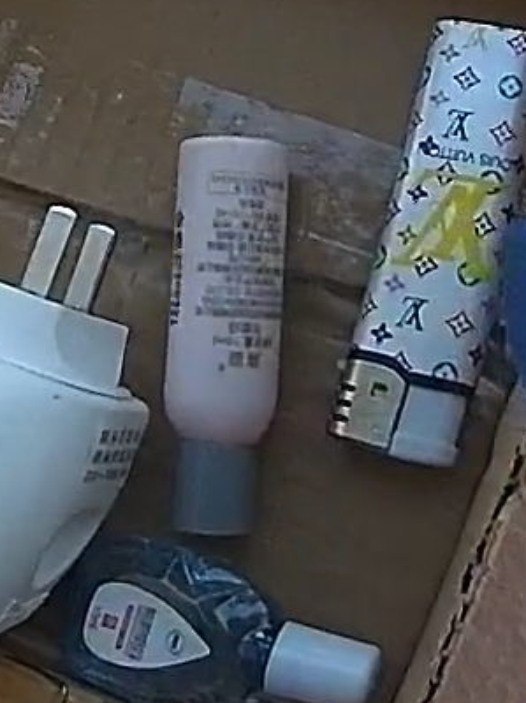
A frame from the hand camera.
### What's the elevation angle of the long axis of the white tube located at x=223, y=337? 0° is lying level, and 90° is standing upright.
8°

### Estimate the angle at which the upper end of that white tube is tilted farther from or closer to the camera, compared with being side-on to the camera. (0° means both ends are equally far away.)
0°

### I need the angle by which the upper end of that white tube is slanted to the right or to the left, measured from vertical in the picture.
5° to the right

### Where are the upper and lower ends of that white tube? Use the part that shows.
x=238, y=137 and x=207, y=535

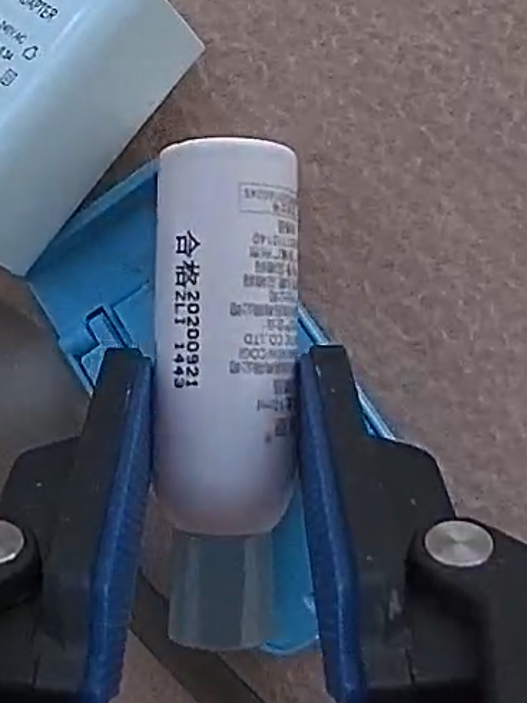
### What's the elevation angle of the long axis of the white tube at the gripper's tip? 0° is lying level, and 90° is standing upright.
3°

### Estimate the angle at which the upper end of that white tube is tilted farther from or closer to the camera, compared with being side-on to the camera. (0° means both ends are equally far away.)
2° closer to the camera

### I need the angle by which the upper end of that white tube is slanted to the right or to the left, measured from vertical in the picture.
0°

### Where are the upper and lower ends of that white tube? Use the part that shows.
x=223, y=138 and x=225, y=536

